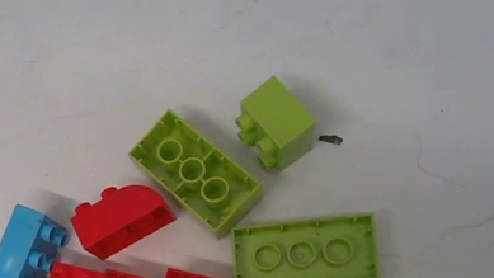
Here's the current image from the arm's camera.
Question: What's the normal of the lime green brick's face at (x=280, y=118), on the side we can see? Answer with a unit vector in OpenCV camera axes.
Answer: x=-0.06, y=-0.40, z=-0.92

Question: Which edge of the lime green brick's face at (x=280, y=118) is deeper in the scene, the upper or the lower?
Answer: upper

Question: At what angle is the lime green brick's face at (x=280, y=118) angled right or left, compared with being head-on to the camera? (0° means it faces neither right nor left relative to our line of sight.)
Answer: 0 deg

